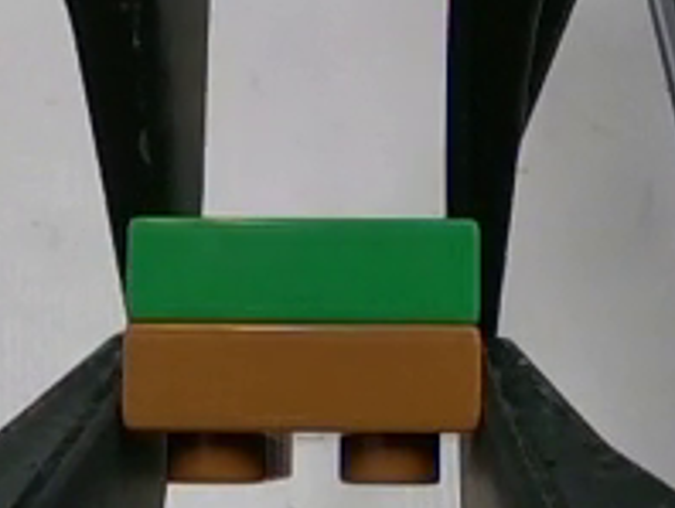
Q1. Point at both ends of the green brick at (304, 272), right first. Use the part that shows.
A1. (479, 273) and (127, 272)

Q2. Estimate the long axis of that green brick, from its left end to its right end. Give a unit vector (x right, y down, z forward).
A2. [1.00, 0.00, -0.04]

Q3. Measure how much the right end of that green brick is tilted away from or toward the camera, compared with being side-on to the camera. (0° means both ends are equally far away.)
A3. toward the camera by 4°

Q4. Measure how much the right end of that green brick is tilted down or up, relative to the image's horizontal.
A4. 0°

